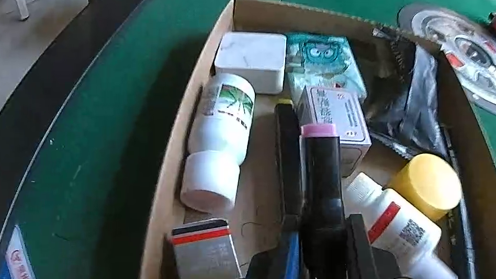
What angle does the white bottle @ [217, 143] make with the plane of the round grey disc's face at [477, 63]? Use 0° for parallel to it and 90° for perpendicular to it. 5 degrees
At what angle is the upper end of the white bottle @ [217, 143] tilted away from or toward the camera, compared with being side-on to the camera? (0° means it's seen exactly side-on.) 31 degrees away
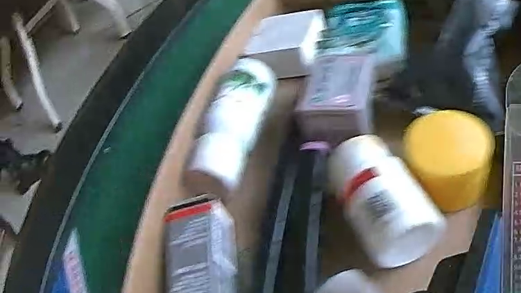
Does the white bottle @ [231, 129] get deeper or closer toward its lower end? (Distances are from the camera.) closer
